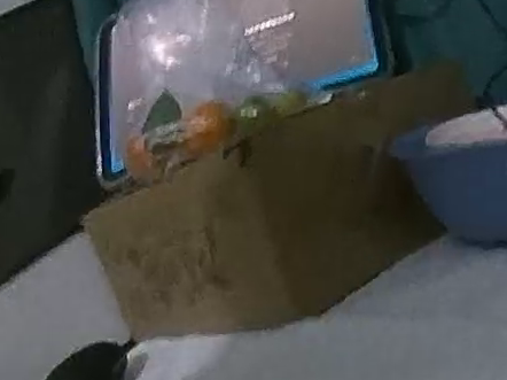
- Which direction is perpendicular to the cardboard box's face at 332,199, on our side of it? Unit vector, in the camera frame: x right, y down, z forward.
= (0.57, -0.14, -0.81)
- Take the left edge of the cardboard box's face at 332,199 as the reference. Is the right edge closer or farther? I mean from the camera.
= Farther
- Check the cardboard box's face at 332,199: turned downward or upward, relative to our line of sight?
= Upward
